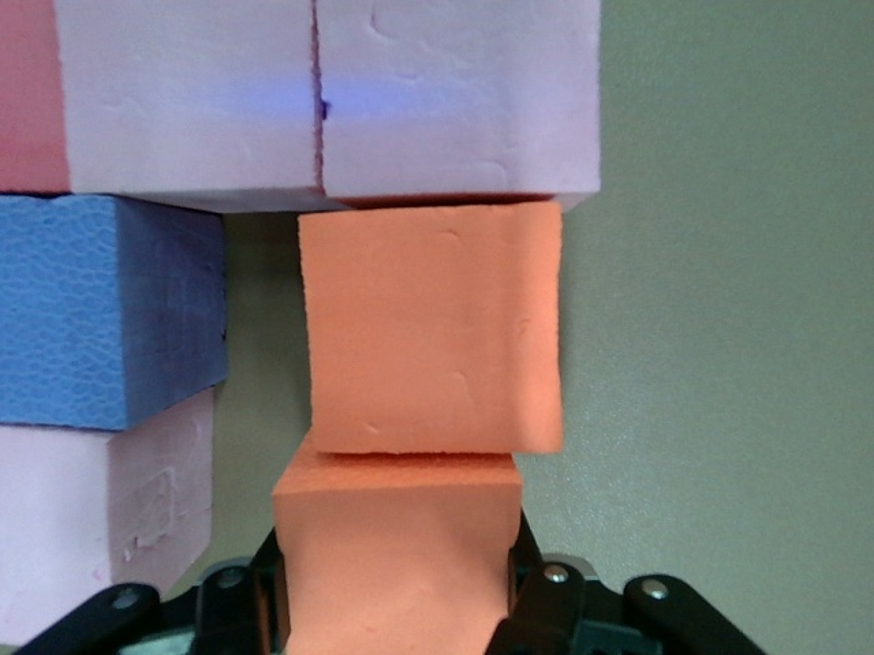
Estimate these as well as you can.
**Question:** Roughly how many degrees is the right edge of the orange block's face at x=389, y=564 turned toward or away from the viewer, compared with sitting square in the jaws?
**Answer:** 2 degrees away

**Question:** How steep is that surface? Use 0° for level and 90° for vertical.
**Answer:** 8 degrees

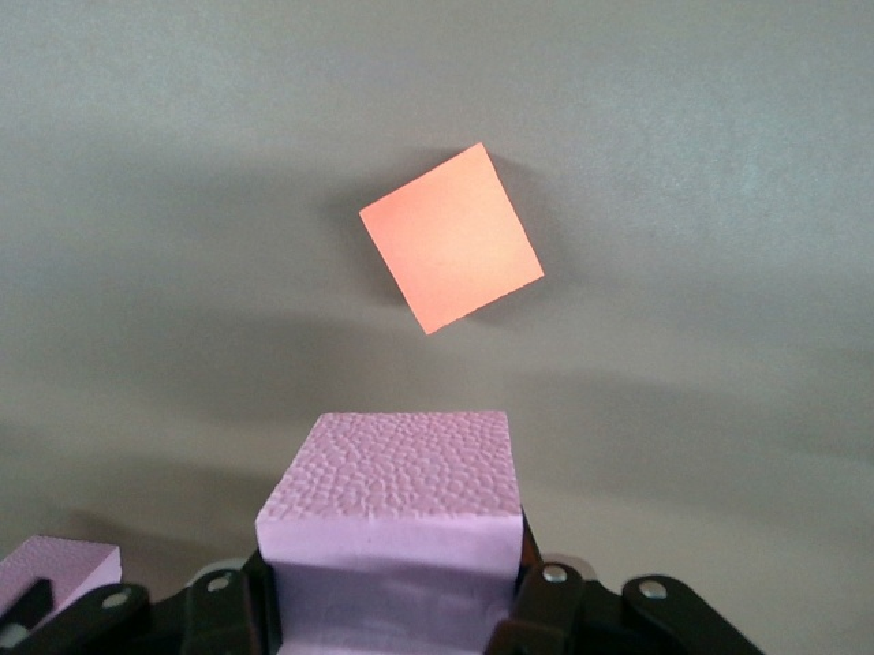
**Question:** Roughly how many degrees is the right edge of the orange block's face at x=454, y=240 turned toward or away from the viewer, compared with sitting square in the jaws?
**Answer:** 2 degrees toward

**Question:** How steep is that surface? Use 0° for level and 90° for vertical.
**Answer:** 2 degrees

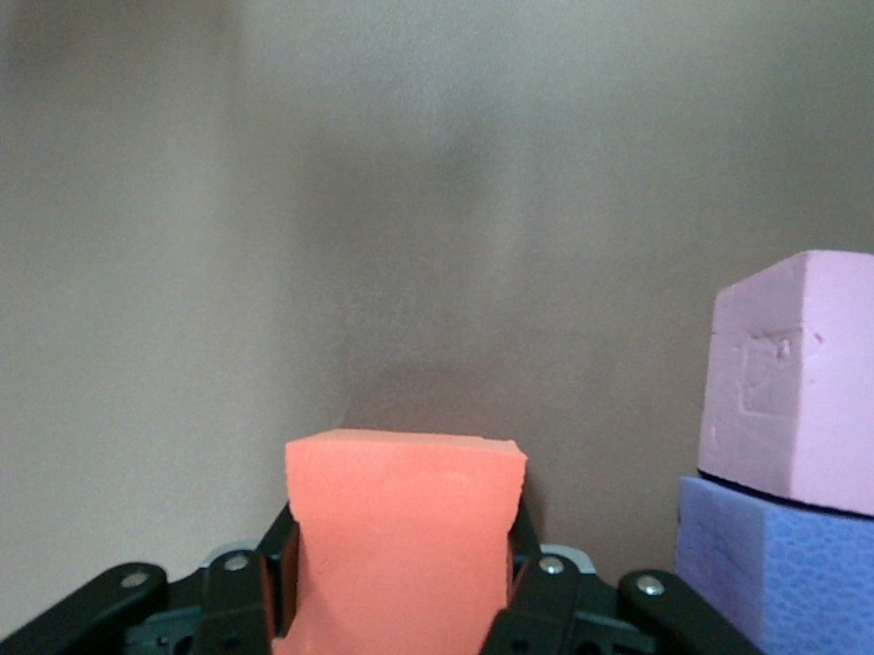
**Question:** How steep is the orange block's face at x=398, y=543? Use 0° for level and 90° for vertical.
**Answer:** 4 degrees

